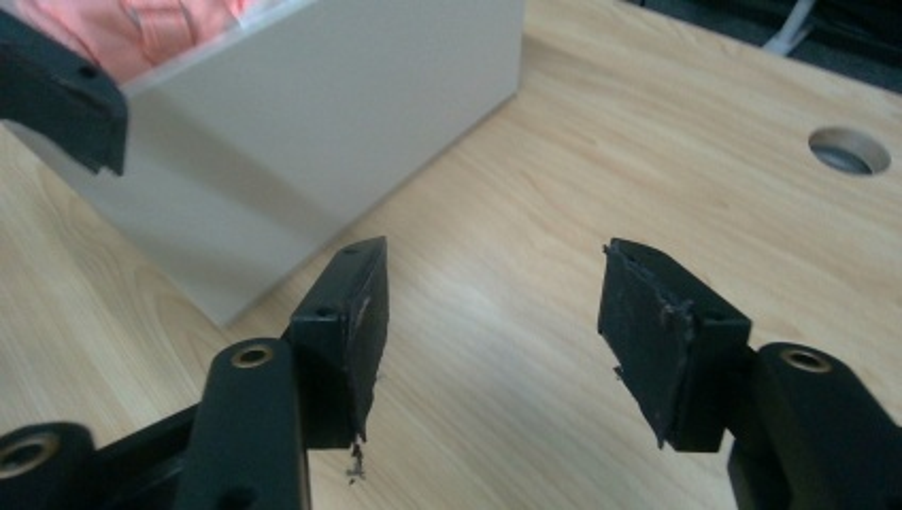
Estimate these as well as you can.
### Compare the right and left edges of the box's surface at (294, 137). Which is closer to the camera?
The left edge.

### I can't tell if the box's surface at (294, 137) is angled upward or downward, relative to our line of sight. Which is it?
Downward.

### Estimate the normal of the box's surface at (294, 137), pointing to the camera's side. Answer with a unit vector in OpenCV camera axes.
[0.74, 0.55, -0.39]

